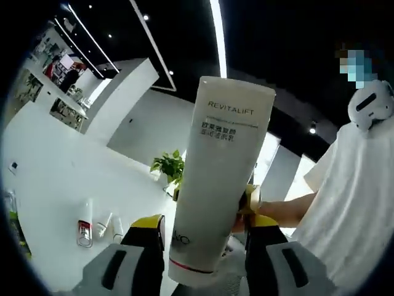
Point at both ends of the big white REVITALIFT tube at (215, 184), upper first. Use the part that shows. (233, 79) and (189, 285)
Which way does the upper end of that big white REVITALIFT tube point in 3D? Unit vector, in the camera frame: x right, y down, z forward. [0.17, -0.98, -0.04]
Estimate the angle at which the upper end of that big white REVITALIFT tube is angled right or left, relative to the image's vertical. Right by 12°
